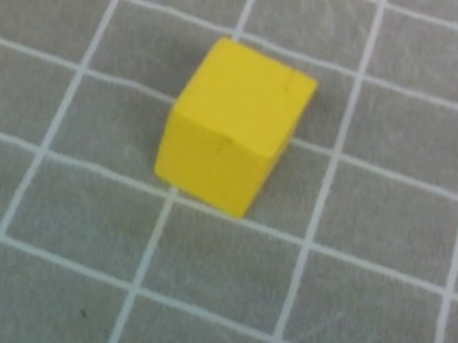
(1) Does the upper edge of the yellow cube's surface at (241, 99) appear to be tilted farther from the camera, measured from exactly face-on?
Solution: yes
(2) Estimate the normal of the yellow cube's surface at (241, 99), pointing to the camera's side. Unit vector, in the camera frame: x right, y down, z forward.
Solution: (0.23, -0.55, -0.80)
